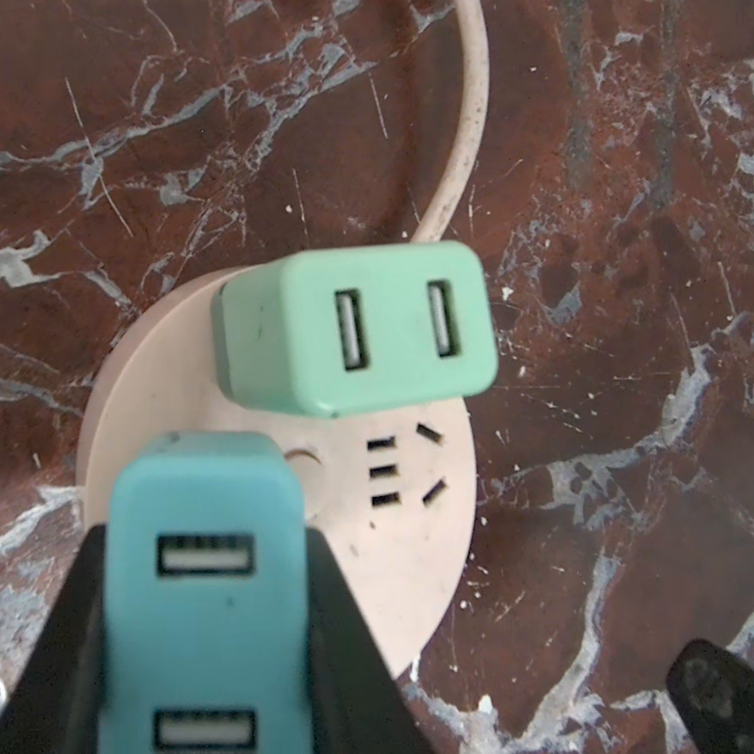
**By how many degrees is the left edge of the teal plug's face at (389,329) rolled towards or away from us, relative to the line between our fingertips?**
16° towards.

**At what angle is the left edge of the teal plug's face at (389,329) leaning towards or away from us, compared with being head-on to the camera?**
33° towards.

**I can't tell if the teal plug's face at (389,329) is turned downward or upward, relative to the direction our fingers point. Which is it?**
Up.

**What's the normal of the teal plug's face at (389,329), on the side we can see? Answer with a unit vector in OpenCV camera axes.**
[0.52, 0.02, -0.85]

